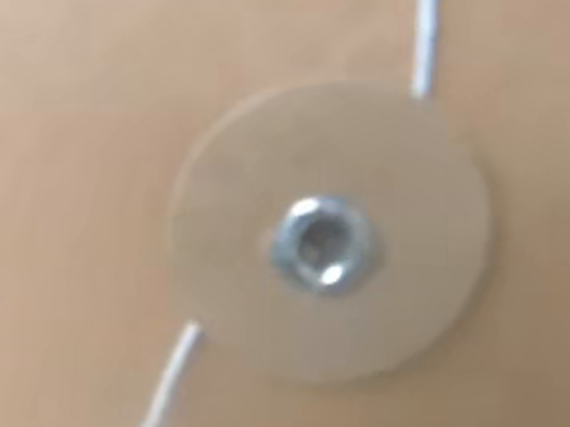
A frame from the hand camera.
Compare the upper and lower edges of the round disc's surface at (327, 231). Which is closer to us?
upper
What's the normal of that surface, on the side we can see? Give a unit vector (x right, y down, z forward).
[-0.02, 0.27, -0.96]
